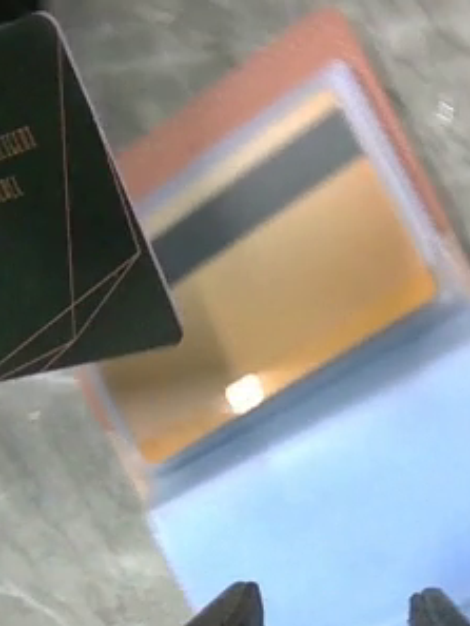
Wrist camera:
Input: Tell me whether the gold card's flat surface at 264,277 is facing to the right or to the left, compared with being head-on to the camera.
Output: left
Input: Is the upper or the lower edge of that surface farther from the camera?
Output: upper
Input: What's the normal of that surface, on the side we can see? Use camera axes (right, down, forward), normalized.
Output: x=-0.43, y=-0.09, z=-0.90
